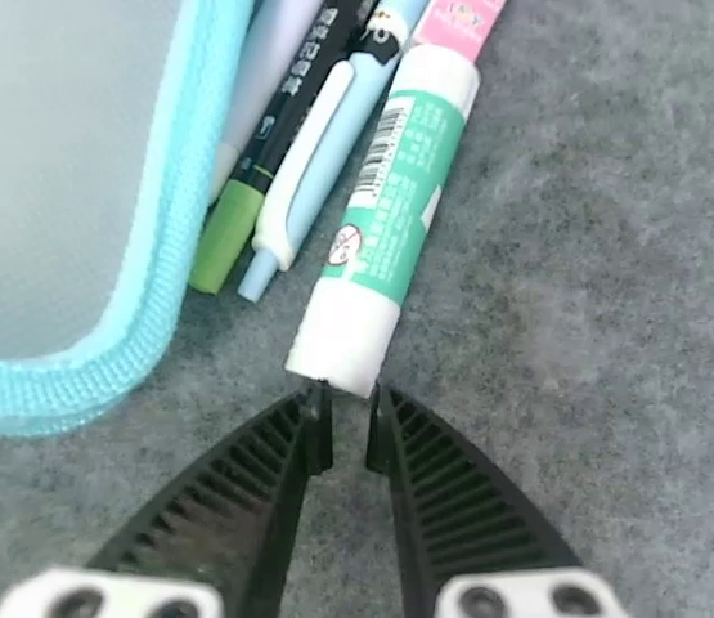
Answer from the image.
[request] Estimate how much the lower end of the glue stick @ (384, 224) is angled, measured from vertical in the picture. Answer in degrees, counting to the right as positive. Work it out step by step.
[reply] Ends: lower (326, 384); upper (448, 48)
Result: -20
